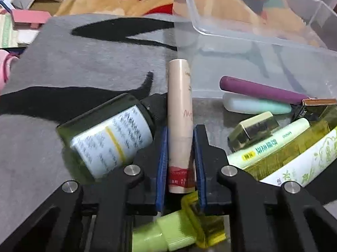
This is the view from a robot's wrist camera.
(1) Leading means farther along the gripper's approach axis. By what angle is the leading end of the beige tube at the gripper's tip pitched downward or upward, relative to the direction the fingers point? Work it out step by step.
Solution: Ends: upper (179, 59); lower (180, 194)
Axis, lower to upper (right, down, forward): [0.01, -0.98, 0.21]
Fingers: [0.05, -0.47, 0.88]
Result: 50° upward.
